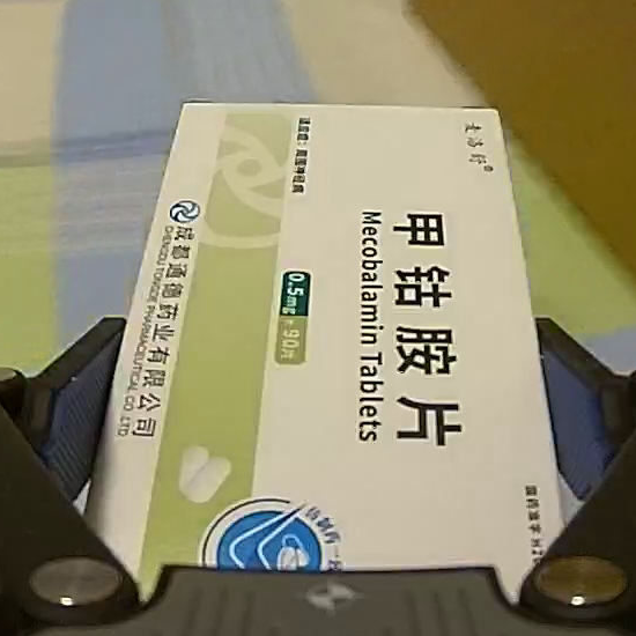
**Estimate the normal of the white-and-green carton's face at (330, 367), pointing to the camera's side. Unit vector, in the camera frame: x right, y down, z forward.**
x=0.00, y=-0.62, z=-0.79

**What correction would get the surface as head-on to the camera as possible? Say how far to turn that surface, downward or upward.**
Turn it 35 degrees down.

